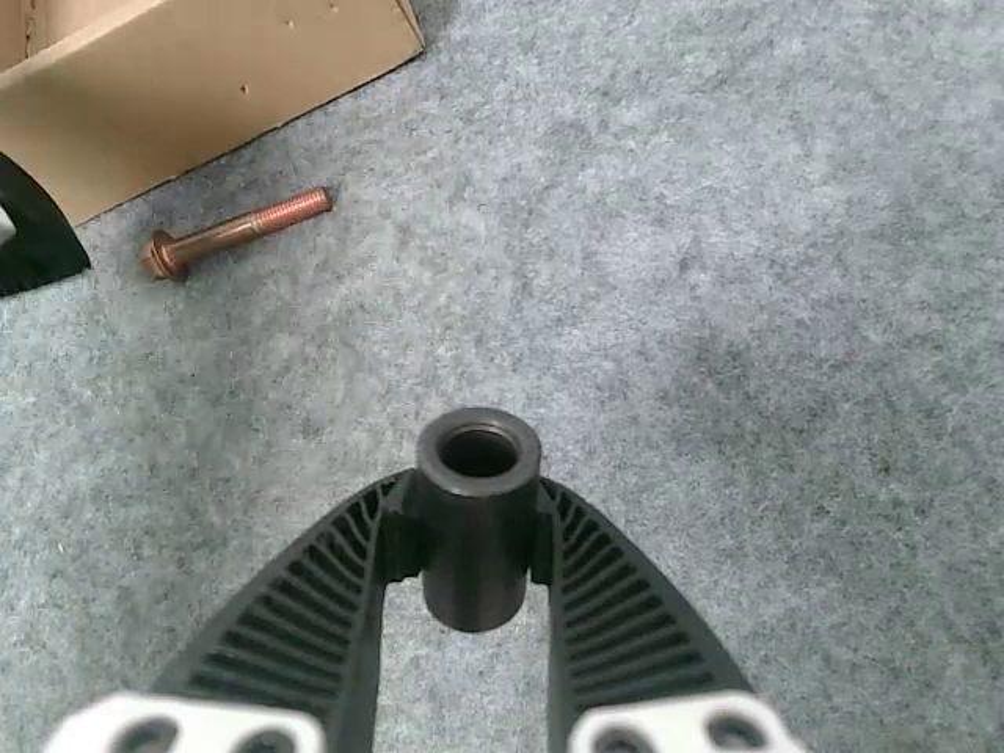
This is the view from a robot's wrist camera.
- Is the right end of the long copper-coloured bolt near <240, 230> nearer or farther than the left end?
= Nearer
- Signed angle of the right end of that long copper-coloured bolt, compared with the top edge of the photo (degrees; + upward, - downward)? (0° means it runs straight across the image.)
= 20
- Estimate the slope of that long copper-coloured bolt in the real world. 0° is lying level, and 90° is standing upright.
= 4 degrees
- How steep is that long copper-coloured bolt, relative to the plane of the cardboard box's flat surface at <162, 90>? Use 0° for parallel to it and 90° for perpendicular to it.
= 2 degrees
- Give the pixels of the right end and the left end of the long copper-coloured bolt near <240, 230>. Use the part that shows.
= <330, 197> and <144, 265>
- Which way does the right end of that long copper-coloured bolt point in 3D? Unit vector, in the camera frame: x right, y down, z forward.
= (0.94, -0.31, -0.12)
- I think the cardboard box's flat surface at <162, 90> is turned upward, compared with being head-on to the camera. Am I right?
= No
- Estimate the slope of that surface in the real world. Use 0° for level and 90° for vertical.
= 89 degrees
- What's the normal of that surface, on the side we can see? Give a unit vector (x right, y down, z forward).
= (0.28, 0.89, -0.36)
